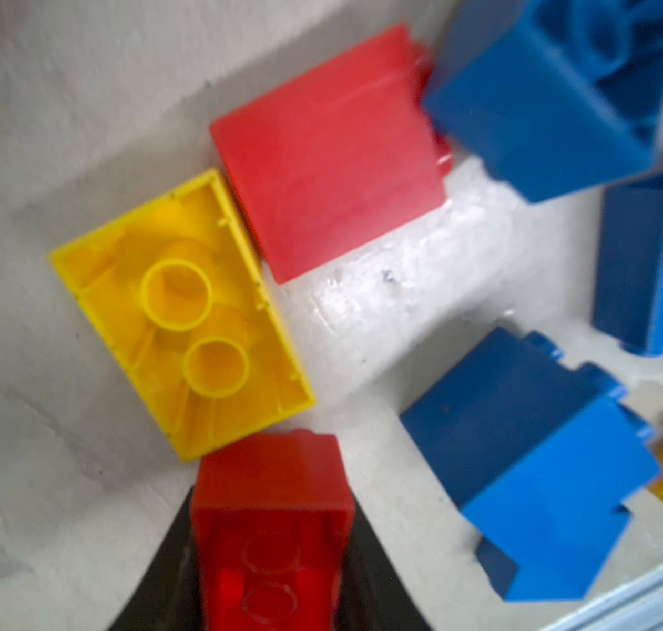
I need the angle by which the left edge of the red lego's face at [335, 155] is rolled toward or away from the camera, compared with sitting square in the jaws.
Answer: toward by 5 degrees
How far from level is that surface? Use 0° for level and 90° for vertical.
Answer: 1 degree
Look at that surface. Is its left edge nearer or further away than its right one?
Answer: nearer
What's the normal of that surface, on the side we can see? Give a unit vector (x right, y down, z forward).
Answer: x=0.24, y=0.37, z=-0.90
